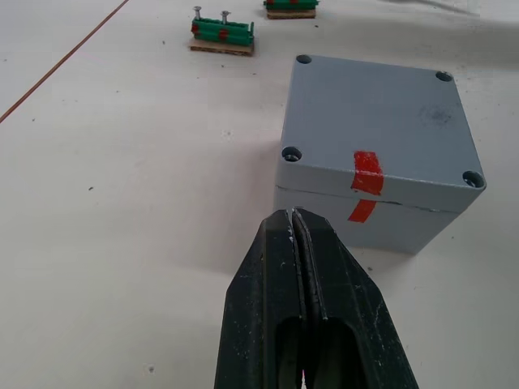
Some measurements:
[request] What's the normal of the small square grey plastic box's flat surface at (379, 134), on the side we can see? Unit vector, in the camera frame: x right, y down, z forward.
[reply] [0.04, -0.56, -0.83]
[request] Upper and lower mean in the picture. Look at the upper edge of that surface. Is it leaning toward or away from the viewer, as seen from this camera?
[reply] away
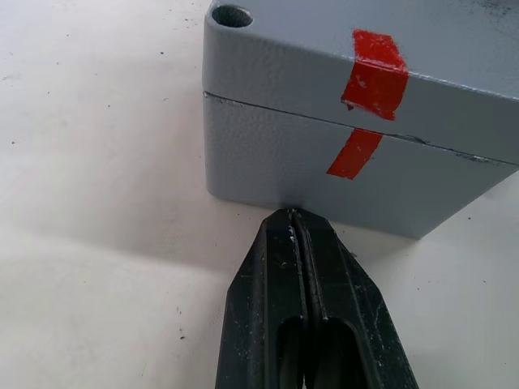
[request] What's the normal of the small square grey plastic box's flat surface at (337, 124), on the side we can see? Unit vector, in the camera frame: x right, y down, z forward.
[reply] [-0.11, 0.78, -0.61]
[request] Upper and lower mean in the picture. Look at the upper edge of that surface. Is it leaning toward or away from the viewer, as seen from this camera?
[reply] toward
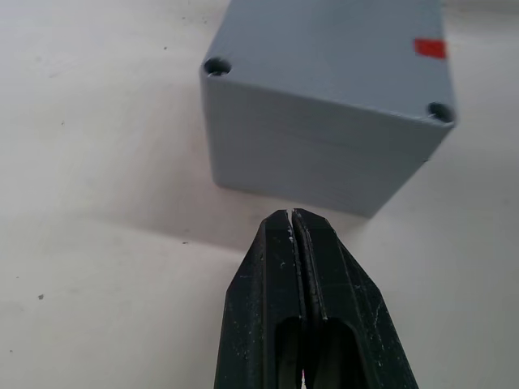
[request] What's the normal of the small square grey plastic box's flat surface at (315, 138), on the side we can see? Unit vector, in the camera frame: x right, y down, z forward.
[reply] [-0.19, 0.84, -0.50]
